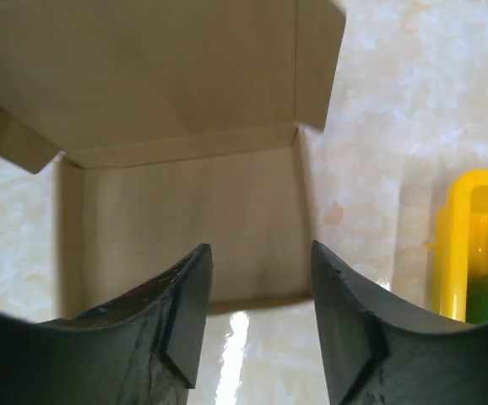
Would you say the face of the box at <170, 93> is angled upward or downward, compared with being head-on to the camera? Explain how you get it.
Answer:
Normal (right, down, forward): (0.09, 0.93, -0.35)
Result: down
